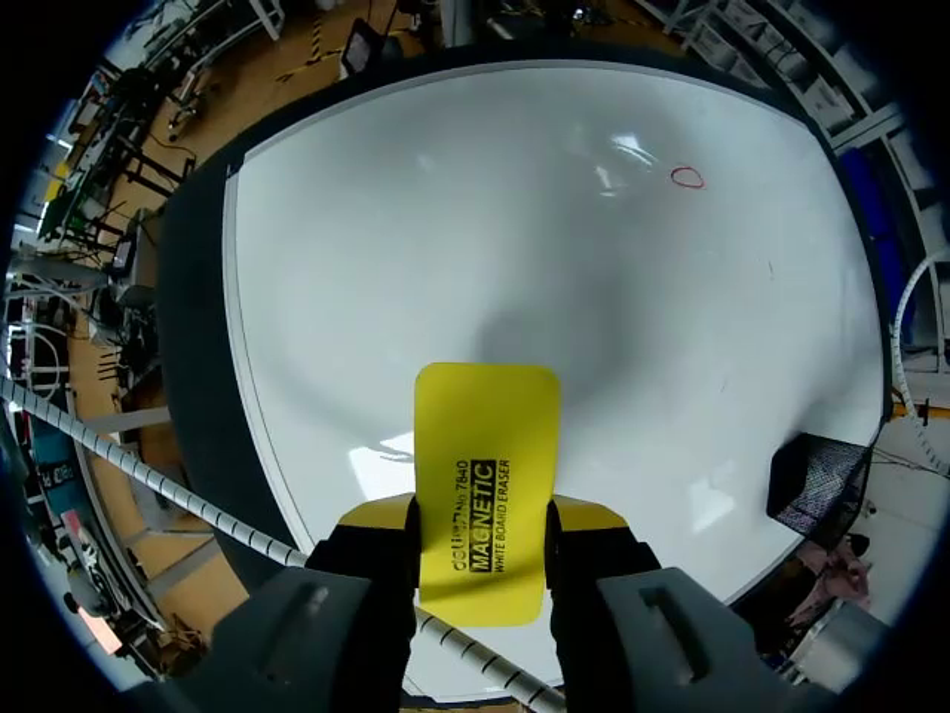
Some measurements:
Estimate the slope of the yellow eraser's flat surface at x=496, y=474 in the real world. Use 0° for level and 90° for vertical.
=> 7°.
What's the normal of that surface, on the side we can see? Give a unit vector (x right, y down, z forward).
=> x=0.01, y=-0.14, z=-0.99
